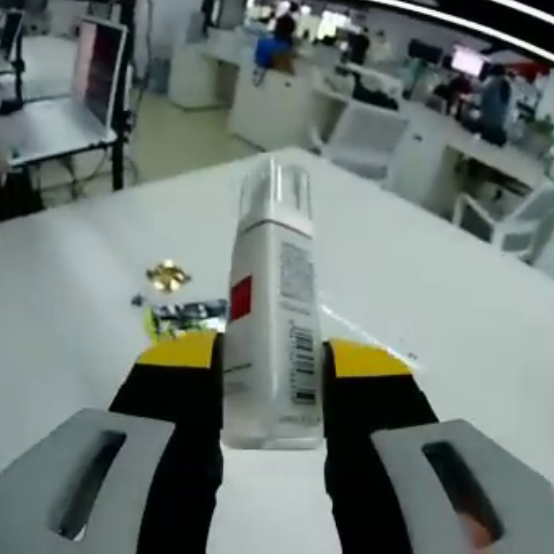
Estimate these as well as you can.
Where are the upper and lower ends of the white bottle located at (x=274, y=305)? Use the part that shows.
(x=276, y=158) and (x=272, y=449)
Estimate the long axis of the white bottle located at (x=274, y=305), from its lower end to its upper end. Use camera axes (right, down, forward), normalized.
x=0.01, y=-0.86, z=0.51
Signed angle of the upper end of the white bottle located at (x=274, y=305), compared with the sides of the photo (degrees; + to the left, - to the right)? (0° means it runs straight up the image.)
-1
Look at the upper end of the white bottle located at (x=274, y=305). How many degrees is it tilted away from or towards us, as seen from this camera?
32 deg away.
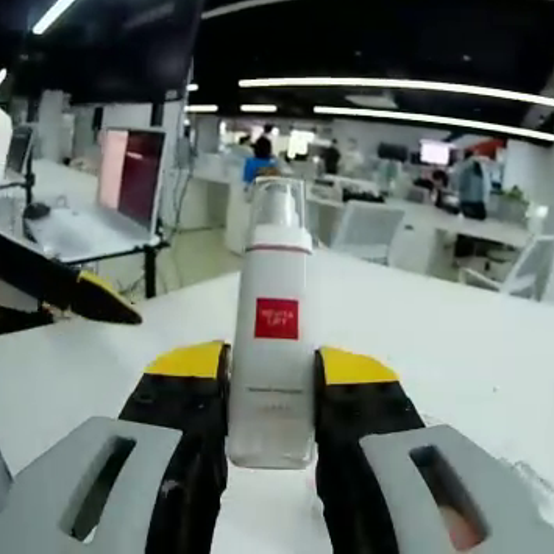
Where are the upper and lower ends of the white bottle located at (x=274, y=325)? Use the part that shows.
(x=277, y=178) and (x=272, y=468)
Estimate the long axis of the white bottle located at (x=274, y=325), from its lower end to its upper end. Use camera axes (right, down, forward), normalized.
x=0.02, y=-0.89, z=0.45
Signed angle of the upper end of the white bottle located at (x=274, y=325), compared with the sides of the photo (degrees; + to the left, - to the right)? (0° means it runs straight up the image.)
-1
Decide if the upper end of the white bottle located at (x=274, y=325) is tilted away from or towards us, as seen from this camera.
Away.
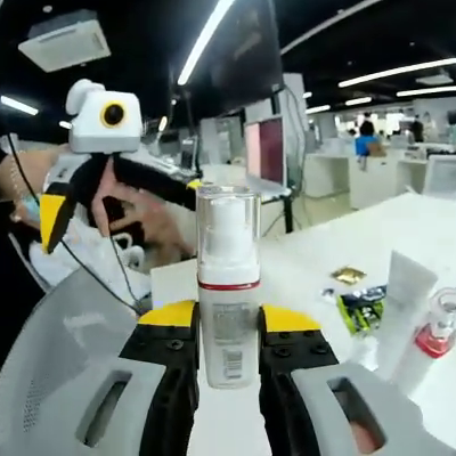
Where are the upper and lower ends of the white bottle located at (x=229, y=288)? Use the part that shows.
(x=228, y=186) and (x=230, y=388)
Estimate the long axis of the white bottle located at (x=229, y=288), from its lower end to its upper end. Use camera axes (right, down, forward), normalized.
x=-0.01, y=-0.97, z=-0.25
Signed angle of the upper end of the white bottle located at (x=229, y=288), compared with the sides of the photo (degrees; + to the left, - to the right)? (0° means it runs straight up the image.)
1
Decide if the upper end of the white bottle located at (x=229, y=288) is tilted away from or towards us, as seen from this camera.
Towards.
